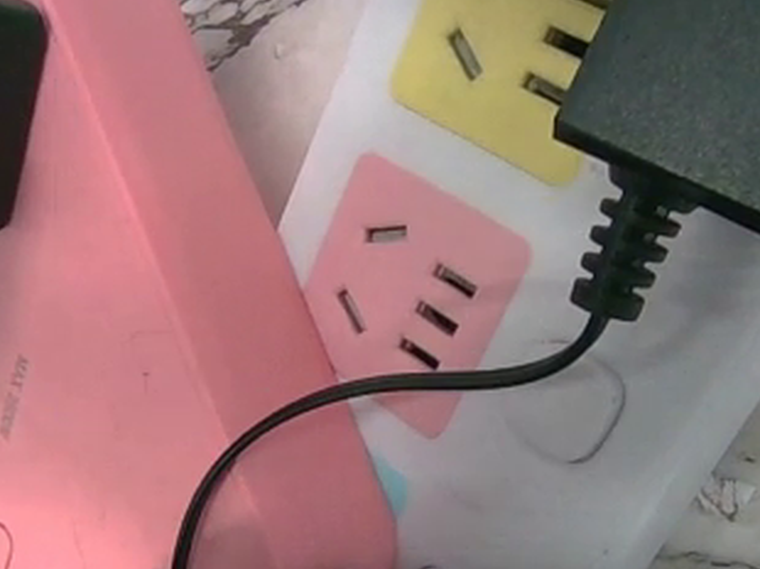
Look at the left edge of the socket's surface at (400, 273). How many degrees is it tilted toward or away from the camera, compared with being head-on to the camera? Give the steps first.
Normal (right, down, forward): [-0.53, 0.01, -0.85]
Result: away by 30°
